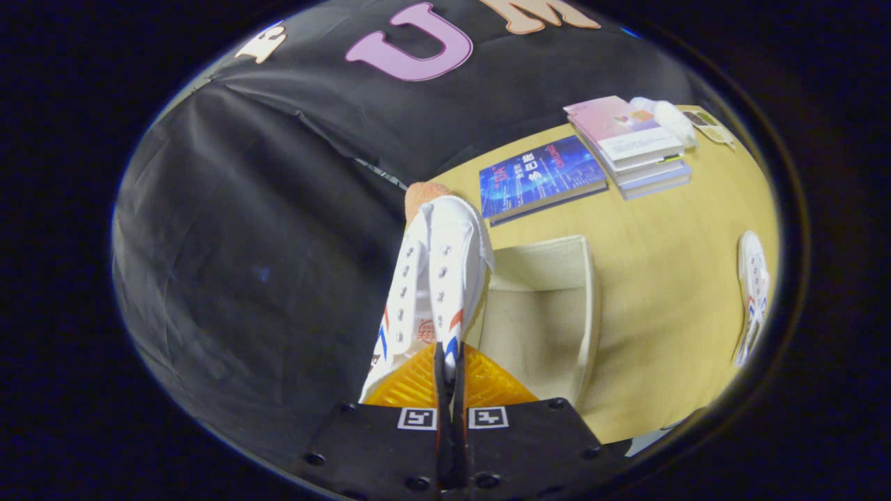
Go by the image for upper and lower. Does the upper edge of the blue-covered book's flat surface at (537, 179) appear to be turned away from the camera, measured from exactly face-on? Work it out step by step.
Normal (right, down, forward): x=-0.62, y=-0.42, z=-0.66
Result: Yes
